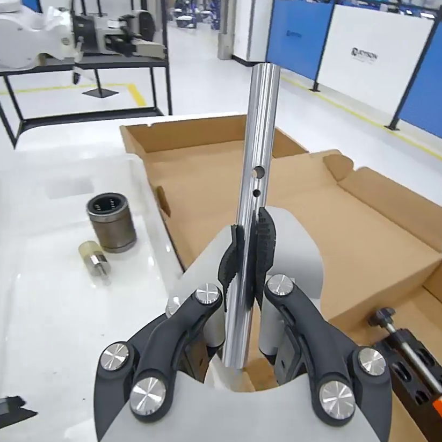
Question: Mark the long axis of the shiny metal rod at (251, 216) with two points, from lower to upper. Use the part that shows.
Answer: (232, 368) and (268, 63)

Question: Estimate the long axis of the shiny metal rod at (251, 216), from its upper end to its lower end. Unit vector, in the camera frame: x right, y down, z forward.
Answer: (-0.11, 0.99, 0.08)

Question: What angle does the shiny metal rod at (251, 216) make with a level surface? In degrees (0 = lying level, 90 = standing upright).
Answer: 51°

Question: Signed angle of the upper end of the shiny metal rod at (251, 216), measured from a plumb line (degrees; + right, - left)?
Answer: -1

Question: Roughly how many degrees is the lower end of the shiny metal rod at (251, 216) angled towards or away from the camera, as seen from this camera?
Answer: away from the camera by 4°

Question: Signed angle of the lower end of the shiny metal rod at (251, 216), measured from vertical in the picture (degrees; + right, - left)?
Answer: -7

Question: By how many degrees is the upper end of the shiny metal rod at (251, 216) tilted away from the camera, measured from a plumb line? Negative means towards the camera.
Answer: 39

